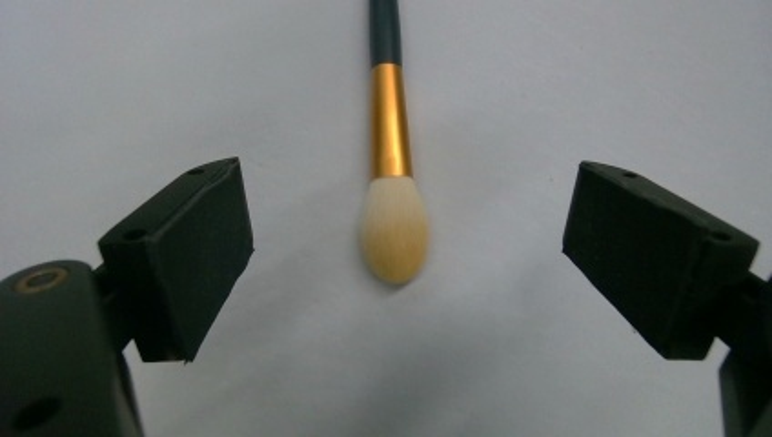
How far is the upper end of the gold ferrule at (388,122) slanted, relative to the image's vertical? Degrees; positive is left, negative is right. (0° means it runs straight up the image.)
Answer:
3
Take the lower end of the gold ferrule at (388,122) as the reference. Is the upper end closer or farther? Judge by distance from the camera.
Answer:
farther
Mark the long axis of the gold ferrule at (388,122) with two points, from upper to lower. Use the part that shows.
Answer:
(385,64) and (391,176)
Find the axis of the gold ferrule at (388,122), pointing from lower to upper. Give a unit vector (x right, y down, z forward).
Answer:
[-0.05, -0.98, 0.19]
